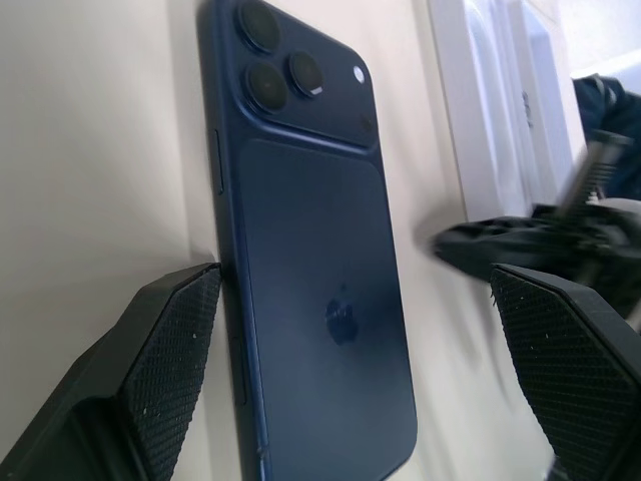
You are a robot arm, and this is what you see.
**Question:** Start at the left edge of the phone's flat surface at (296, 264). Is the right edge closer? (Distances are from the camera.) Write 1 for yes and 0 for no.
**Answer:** 0

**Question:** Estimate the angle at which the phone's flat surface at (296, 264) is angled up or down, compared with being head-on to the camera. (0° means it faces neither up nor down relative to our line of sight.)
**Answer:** 8° up

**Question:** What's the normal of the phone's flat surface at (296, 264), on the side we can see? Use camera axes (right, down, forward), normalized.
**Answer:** (0.76, -0.13, -0.63)

